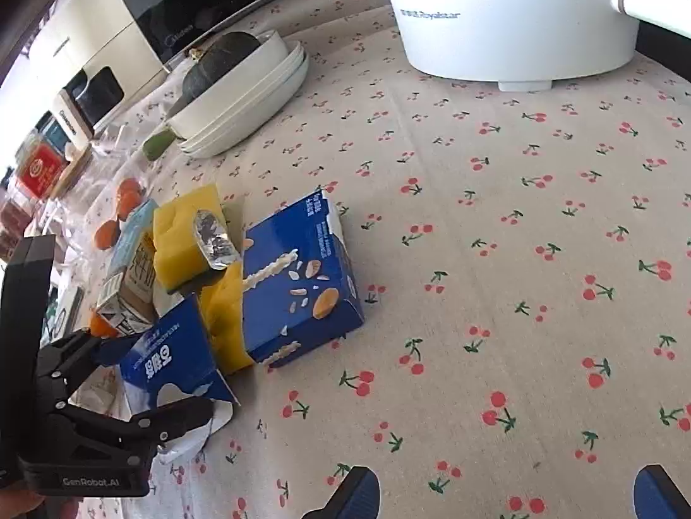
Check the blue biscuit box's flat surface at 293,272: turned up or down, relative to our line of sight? up
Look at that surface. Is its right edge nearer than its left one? yes
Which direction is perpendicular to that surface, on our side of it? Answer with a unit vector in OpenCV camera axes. x=-0.42, y=-0.60, z=-0.69
